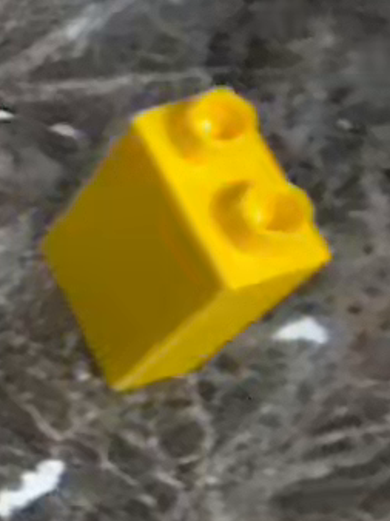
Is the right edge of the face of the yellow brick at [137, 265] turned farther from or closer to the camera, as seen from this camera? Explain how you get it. Normal (right, down, forward): (-0.80, 0.24, -0.55)
Result: Closer
